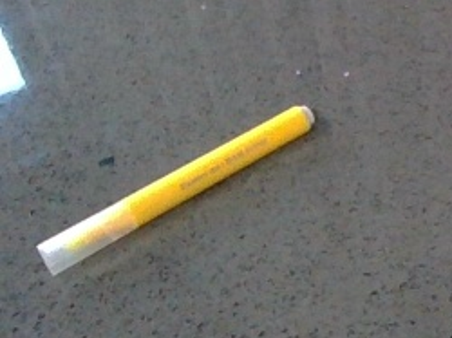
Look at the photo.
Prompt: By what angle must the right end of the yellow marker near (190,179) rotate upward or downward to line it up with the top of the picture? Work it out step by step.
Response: Ends: right (310,111); left (44,262)
Result: turn it 30 degrees downward

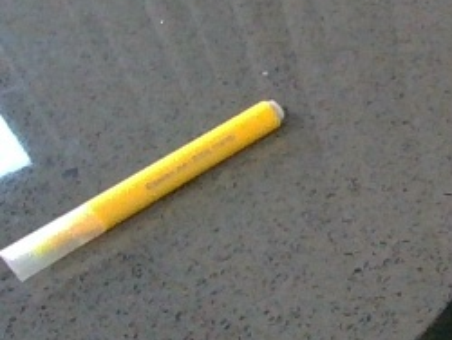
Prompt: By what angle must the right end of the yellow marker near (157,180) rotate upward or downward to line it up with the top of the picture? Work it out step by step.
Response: Ends: right (280,107); left (9,268)
Result: turn it 31 degrees downward

